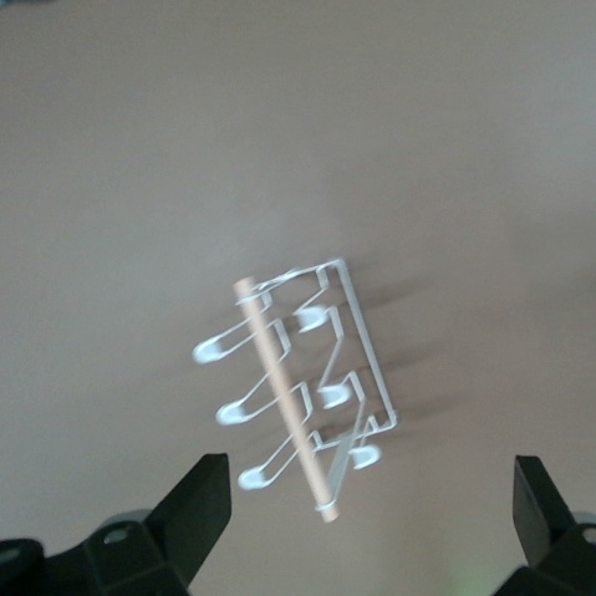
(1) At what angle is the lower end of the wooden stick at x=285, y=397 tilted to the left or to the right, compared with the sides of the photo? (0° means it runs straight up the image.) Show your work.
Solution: Ends: lower x=332, y=520; upper x=241, y=280
Result: 21° right
